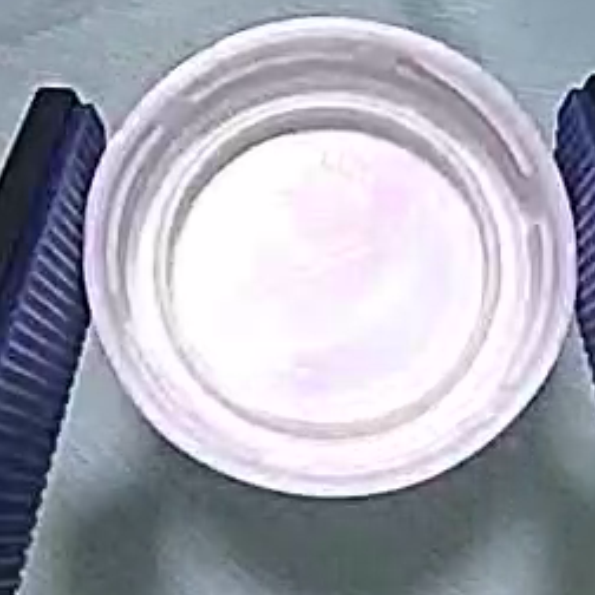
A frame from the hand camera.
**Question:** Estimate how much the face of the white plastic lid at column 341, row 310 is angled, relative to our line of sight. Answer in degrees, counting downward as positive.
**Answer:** -16

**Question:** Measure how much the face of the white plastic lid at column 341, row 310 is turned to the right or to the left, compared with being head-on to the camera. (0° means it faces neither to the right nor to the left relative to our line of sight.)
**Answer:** 6° left

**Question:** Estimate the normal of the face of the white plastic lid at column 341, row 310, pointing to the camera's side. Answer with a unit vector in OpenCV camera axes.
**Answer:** [-0.12, -0.28, -0.95]

